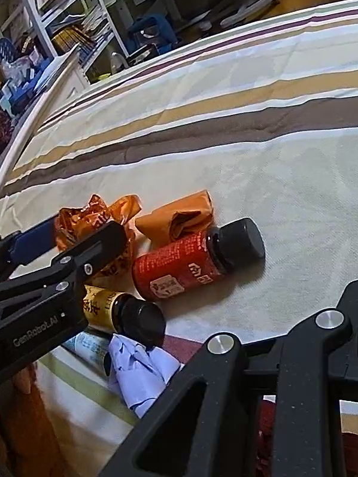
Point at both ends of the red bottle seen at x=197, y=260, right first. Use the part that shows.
x=260, y=233 and x=135, y=287
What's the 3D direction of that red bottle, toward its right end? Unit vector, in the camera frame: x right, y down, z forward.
x=0.81, y=-0.36, z=-0.47
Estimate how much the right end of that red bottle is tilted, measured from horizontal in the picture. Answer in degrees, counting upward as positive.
24
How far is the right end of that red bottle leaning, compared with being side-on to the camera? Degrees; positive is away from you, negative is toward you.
-27
